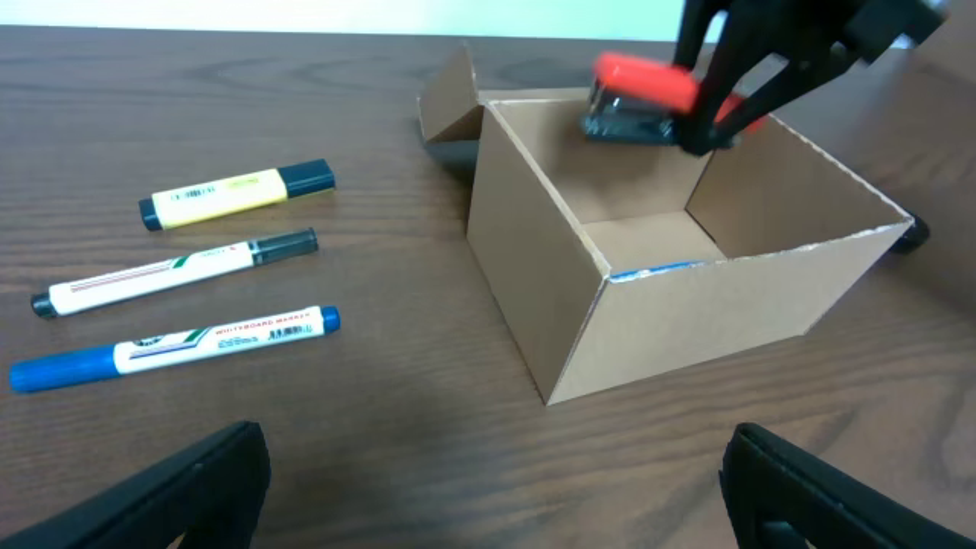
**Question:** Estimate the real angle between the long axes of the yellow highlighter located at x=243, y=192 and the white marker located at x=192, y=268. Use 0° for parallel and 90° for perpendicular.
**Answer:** 3 degrees

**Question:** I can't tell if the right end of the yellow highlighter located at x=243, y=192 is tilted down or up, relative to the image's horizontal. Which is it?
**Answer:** Up

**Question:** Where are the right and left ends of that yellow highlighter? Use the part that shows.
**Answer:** x=332, y=171 and x=141, y=216

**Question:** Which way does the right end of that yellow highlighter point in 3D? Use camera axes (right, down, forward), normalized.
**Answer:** (0.84, -0.32, 0.44)

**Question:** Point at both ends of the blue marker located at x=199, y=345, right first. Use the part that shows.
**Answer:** x=339, y=318 and x=10, y=381

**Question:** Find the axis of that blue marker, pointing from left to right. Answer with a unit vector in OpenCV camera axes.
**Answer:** (0.93, -0.17, 0.33)

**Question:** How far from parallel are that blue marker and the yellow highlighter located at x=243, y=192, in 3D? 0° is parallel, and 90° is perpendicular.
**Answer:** 12 degrees

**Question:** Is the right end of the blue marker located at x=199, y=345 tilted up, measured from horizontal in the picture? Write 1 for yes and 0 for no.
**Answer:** 1

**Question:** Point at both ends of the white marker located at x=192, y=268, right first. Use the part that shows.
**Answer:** x=316, y=238 and x=33, y=307

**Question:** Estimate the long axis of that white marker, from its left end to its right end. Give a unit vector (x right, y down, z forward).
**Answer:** (0.86, -0.27, 0.43)

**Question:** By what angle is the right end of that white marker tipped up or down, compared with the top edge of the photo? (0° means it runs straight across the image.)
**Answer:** 14 degrees up

